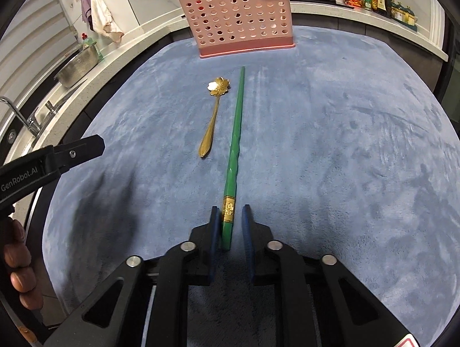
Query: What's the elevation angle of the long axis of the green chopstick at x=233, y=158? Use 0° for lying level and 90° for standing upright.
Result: 0°
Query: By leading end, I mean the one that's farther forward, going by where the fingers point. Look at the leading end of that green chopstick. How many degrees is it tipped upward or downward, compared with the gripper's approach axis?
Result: up by 44°
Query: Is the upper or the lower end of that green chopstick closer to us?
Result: lower
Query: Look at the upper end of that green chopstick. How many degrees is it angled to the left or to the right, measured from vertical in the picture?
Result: right by 6°
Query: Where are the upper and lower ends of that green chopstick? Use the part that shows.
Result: x=243, y=66 and x=224, y=250
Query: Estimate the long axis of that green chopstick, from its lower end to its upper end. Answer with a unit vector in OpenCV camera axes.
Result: (0.09, -0.87, 0.49)
